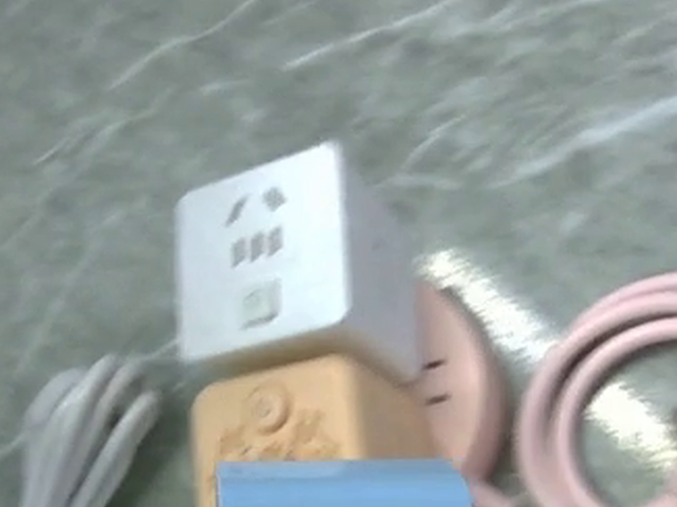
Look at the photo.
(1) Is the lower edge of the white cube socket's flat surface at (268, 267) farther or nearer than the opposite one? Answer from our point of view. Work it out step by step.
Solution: Normal (right, down, forward): (-0.44, -0.41, -0.80)
Result: Nearer
